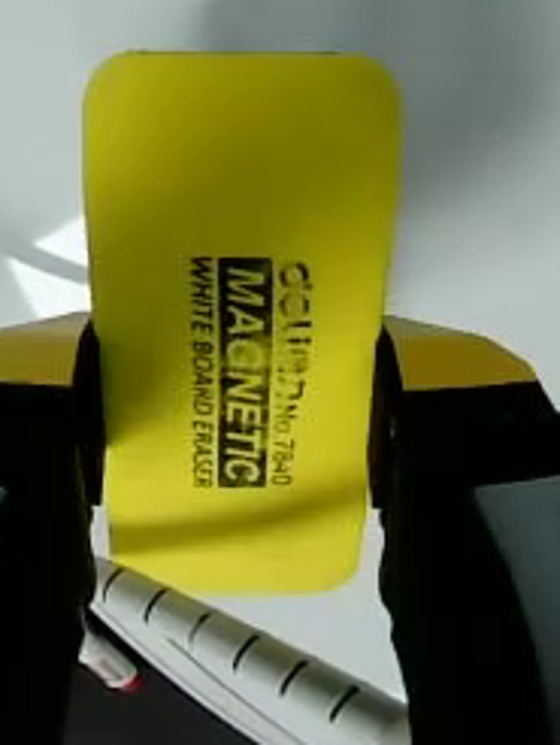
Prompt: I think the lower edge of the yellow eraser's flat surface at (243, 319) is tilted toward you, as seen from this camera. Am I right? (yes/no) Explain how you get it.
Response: Normal (right, down, forward): x=0.09, y=0.44, z=-0.89
Result: No

